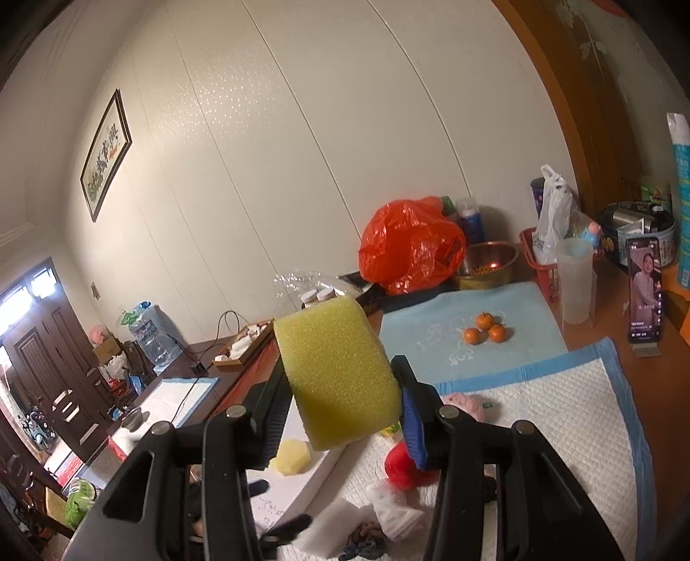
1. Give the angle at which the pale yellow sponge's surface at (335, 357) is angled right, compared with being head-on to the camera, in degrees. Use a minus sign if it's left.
-5
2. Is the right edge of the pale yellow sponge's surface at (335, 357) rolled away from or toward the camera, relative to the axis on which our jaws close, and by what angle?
toward by 3 degrees
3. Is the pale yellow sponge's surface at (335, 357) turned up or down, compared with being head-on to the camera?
up
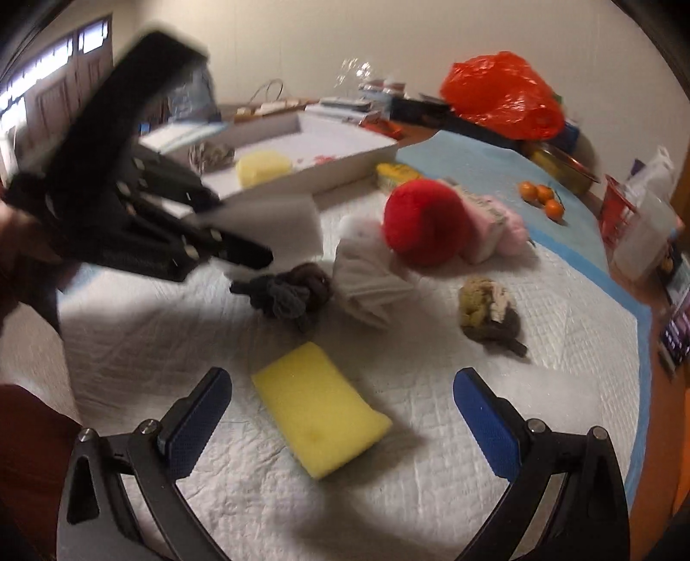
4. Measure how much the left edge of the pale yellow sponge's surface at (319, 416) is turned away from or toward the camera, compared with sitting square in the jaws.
away by 1 degree
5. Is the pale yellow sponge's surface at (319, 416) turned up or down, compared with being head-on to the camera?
up
